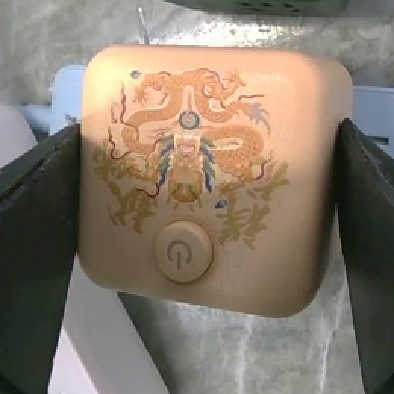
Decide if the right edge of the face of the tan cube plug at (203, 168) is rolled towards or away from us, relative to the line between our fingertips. Towards
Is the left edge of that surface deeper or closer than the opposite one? Deeper
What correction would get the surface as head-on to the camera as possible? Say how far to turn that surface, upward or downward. Turn it up by 8 deg
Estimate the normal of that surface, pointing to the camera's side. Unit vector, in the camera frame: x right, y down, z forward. x=-0.25, y=0.18, z=-0.95
